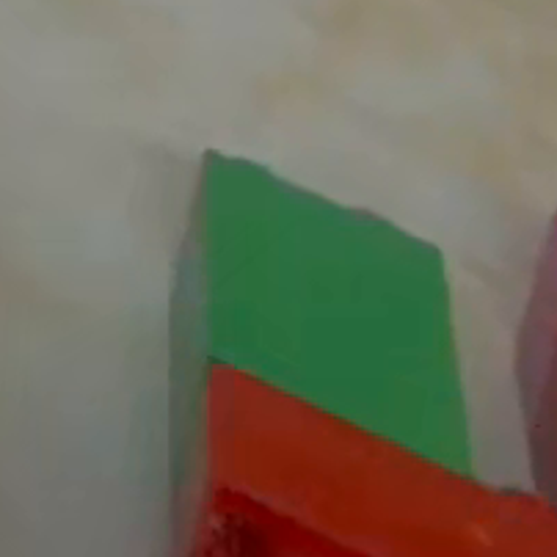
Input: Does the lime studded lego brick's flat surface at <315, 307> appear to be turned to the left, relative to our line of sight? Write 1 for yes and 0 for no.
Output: 0
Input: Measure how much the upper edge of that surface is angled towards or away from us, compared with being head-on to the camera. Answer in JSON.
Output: {"direction": "away", "degrees": 43}
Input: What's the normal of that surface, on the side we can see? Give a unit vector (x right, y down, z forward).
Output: (0.26, -0.67, -0.70)
